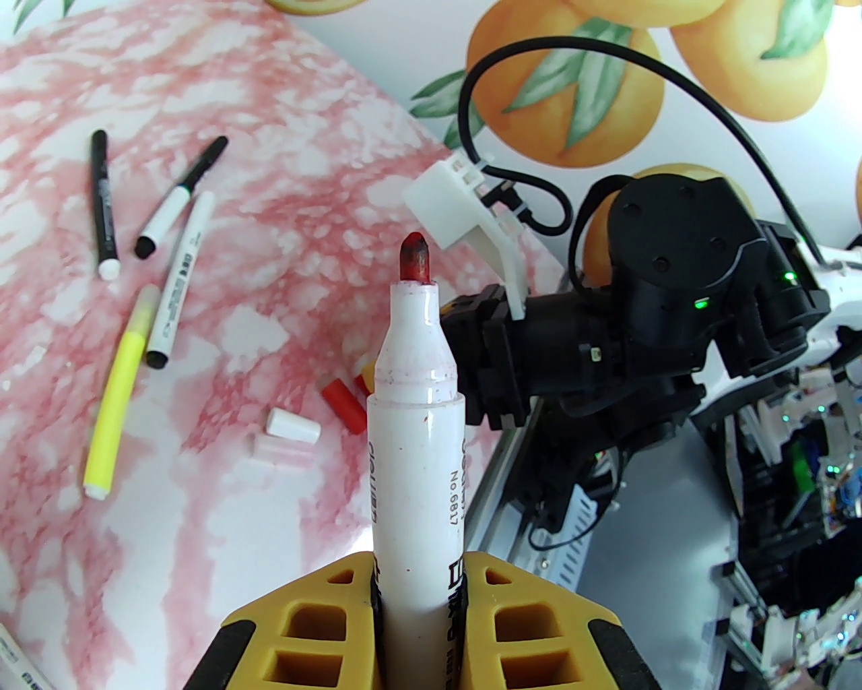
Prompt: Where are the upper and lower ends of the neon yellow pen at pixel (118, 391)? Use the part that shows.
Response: (153, 285) and (95, 499)

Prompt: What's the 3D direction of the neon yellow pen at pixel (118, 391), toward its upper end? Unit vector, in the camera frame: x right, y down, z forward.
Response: x=-0.04, y=-0.84, z=0.54

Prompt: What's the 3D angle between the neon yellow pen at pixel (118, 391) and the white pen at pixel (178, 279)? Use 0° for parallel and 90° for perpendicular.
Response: 3°

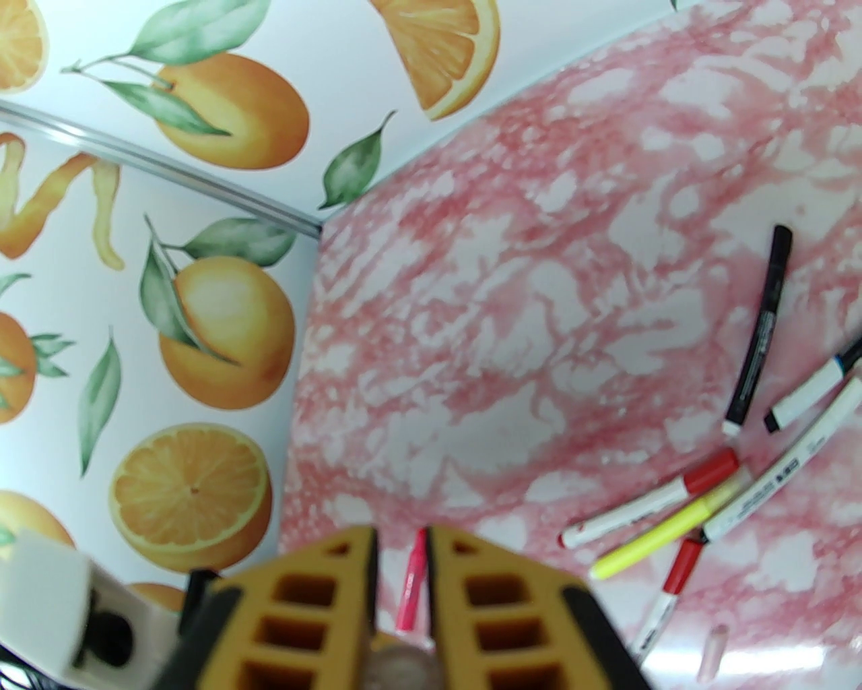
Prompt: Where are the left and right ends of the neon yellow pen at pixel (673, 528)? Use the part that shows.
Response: (590, 575) and (749, 472)

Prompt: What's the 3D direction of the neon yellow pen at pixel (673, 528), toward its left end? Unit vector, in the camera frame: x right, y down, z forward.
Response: x=-0.62, y=0.63, z=0.46

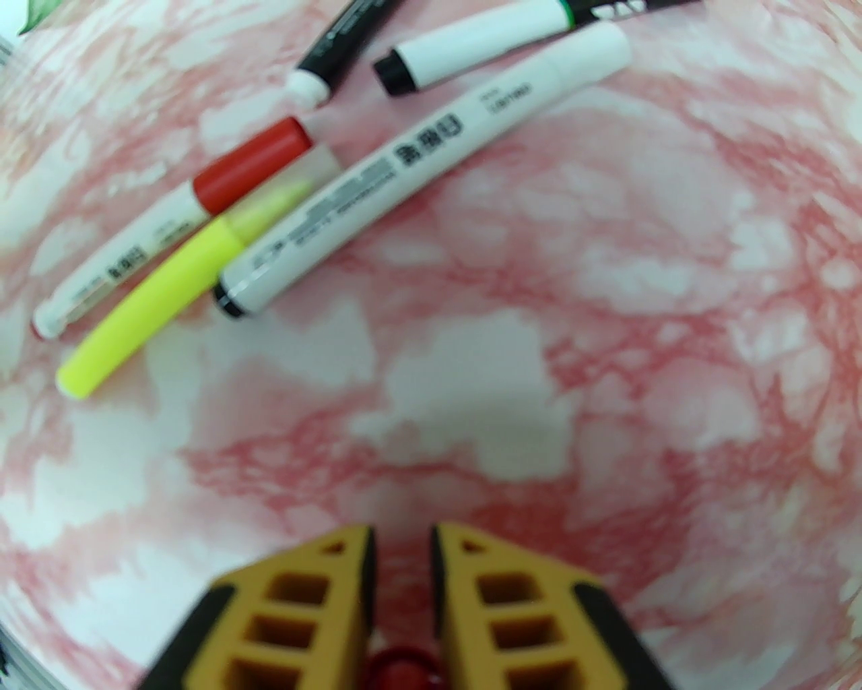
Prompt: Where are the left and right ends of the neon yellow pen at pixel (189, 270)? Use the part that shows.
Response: (64, 396) and (334, 157)

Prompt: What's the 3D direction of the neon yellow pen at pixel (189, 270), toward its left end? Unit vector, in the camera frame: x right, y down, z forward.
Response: x=-0.84, y=0.54, z=0.08

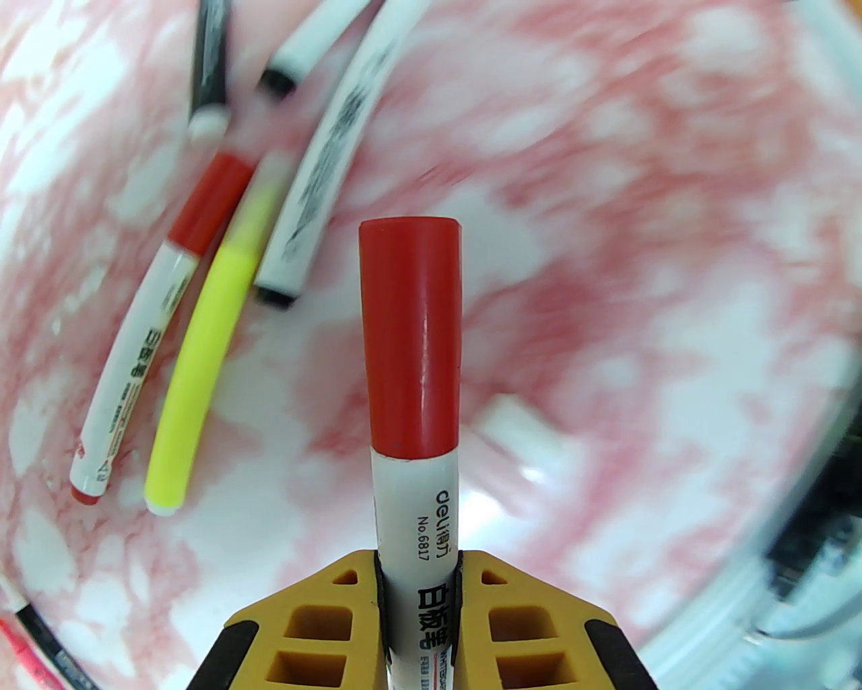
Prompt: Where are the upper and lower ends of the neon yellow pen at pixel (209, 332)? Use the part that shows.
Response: (284, 154) and (160, 516)

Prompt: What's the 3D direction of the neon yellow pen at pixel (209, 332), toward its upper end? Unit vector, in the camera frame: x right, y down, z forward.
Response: x=0.35, y=-0.94, z=0.05

